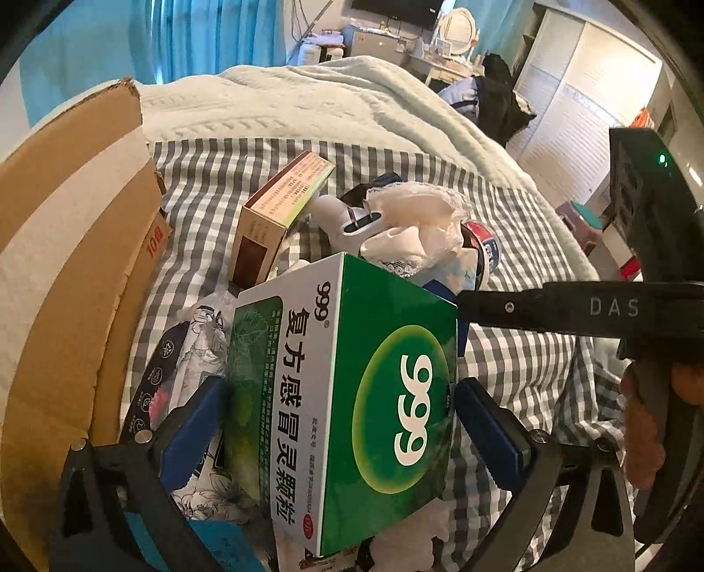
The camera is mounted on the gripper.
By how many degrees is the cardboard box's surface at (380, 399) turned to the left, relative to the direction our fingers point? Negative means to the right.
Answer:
-42
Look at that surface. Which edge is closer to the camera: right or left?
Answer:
The left edge
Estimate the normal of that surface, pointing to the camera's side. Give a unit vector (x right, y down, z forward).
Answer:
[0.67, -0.14, -0.73]
